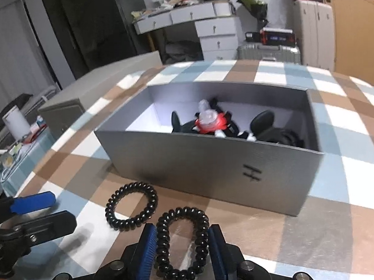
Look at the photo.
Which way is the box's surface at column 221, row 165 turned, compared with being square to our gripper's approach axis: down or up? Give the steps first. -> Normal (right, down, forward): (-0.39, 0.59, -0.71)
Fingers: (-0.02, -0.04, 1.00)
Result: down
